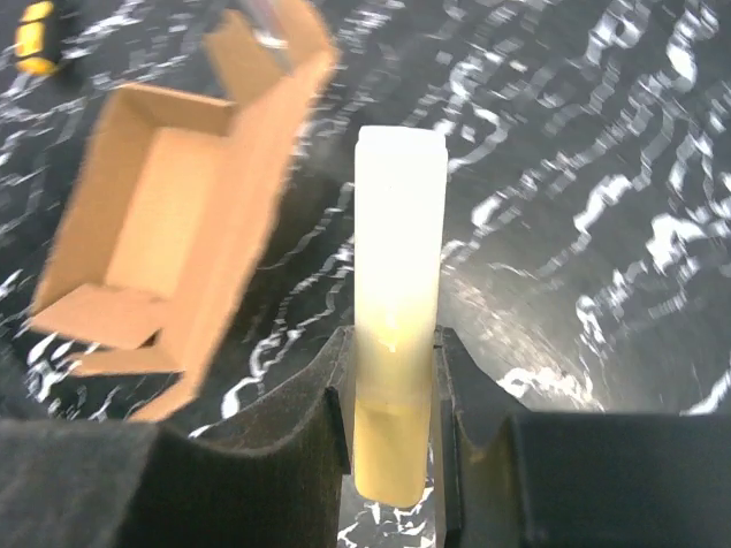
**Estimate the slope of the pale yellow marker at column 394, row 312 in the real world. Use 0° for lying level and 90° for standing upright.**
29 deg

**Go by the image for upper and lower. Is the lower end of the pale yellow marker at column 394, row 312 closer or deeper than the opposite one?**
deeper

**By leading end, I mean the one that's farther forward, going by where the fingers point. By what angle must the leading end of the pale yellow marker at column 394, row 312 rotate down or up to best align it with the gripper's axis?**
turn it down by 58 deg

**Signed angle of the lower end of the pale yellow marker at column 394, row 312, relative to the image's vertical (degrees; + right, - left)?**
-2

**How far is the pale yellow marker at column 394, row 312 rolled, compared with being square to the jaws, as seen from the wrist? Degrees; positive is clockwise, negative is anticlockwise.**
4

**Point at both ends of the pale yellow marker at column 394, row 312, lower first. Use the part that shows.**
column 386, row 506 and column 403, row 127

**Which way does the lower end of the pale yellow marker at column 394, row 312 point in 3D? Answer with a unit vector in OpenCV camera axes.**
[-0.02, 0.95, 0.31]

